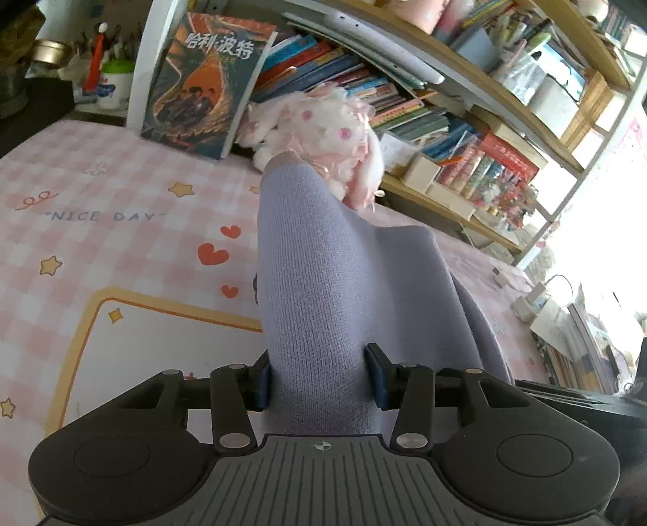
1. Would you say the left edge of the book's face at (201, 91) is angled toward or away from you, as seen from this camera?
Away.
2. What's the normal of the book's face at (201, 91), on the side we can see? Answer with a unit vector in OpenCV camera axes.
x=-0.07, y=0.38, z=-0.92
